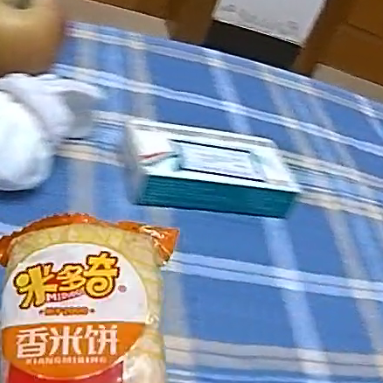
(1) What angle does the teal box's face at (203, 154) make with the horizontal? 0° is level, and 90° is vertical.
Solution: 2 degrees.
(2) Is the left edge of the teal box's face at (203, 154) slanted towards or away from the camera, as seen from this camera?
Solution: Towards.
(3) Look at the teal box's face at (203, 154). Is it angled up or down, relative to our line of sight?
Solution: Up.
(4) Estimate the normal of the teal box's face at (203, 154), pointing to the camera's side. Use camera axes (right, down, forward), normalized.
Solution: x=0.32, y=-0.76, z=-0.57
